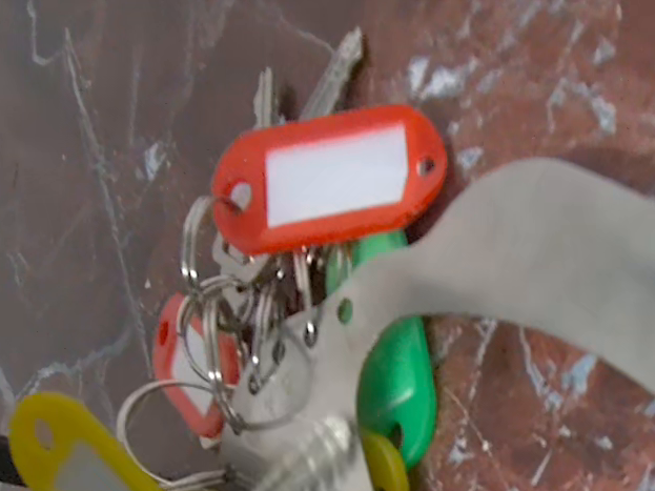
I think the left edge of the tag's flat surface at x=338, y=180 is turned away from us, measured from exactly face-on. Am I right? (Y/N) Y
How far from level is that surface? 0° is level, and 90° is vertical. 20°.
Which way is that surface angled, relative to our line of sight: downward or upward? Up.
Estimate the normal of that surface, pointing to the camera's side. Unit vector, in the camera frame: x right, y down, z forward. x=-0.53, y=-0.48, z=-0.70
